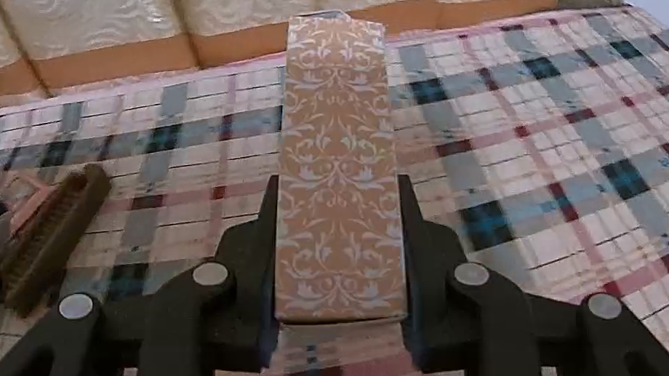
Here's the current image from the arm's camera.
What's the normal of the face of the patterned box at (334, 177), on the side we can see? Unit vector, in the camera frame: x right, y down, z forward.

[-0.01, -0.40, -0.92]

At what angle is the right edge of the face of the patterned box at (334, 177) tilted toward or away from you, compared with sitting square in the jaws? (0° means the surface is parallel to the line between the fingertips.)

0 degrees

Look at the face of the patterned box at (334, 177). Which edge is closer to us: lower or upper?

the lower edge

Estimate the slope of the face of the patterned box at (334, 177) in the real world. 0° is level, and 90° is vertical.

20 degrees

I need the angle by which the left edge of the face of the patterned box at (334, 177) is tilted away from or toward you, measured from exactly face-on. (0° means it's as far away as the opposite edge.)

0 degrees

